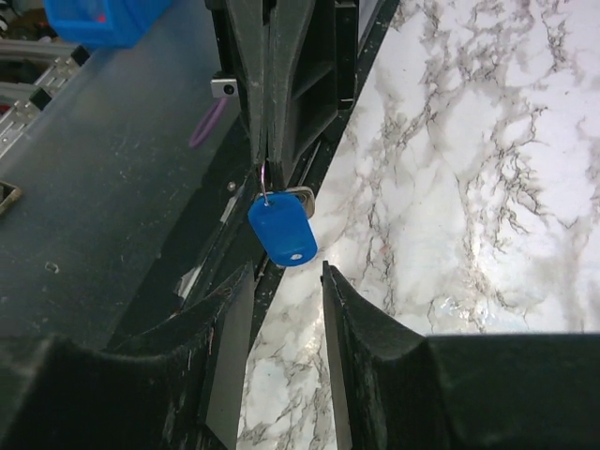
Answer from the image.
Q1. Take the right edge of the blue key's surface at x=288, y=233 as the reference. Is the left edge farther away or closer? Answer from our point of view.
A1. Closer.

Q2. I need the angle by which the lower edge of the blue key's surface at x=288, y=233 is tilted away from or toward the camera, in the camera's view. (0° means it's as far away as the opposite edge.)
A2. 39° away.

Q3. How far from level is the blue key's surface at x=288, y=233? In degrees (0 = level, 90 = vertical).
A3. 70°.

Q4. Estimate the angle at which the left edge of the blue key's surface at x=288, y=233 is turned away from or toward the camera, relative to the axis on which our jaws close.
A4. 8° toward.

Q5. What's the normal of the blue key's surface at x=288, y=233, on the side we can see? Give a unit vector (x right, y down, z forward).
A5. (0.13, 0.60, -0.79)

